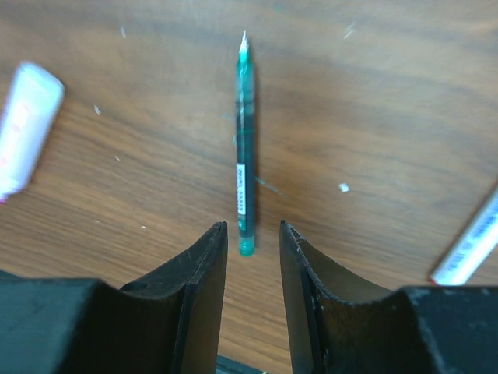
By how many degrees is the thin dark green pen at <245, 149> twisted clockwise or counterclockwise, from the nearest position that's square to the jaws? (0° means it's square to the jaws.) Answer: 1 degree clockwise.
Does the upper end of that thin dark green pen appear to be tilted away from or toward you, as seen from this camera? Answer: Toward me.
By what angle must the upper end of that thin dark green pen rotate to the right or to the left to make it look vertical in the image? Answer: 0 degrees.
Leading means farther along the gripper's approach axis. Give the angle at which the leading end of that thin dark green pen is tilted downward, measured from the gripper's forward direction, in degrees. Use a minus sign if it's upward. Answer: -60
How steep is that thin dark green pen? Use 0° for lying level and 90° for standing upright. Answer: 2 degrees.
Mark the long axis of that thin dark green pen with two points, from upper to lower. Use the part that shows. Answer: <246, 32> and <245, 255>
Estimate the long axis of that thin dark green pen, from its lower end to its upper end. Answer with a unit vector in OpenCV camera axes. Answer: (0.01, -0.95, -0.33)
